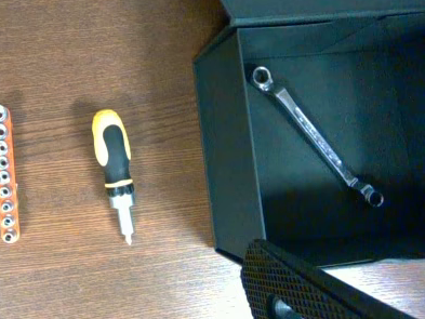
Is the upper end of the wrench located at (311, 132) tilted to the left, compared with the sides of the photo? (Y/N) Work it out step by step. Ends: upper (257, 67); lower (374, 208)
Result: Y
